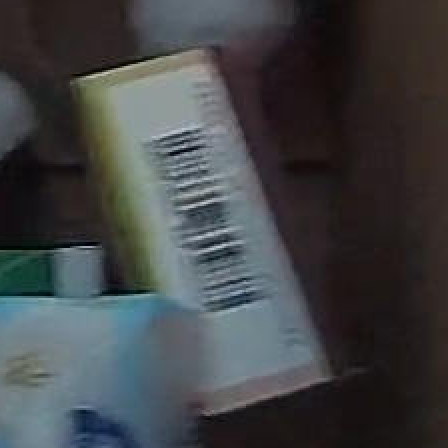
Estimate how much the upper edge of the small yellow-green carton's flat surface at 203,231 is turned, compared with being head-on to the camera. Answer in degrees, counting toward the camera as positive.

-19

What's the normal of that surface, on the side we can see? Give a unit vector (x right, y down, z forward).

[0.09, -0.34, -0.94]

